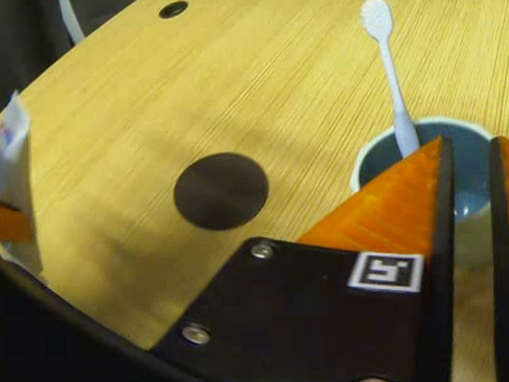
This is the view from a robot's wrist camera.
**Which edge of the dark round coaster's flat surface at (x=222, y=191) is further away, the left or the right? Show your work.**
Normal (right, down, forward): (-0.44, -0.44, -0.78)
Result: Left.

